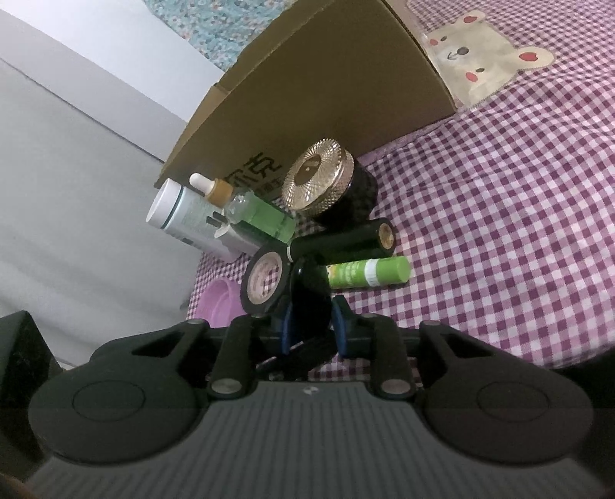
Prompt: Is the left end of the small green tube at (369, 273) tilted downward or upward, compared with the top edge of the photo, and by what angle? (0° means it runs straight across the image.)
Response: Down by 6 degrees.

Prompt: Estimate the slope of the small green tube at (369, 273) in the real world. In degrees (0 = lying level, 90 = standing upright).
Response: 4 degrees.

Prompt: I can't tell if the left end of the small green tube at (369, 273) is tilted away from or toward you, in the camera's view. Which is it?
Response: Away.

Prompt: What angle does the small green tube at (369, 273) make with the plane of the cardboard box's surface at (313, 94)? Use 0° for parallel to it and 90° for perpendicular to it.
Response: 3 degrees.

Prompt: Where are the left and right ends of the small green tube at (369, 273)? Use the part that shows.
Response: (328, 277) and (411, 269)

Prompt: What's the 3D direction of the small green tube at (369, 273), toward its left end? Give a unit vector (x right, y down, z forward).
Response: (-0.74, 0.13, 0.66)

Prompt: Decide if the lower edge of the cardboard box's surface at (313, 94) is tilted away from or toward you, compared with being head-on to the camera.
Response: Away.

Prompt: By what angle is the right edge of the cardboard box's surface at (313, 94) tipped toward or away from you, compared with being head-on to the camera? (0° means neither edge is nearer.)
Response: Toward by 9 degrees.

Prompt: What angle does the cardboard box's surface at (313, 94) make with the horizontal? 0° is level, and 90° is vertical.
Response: 89 degrees.

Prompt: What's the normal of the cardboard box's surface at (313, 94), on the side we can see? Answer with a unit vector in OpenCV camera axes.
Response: (-0.14, 0.90, -0.41)

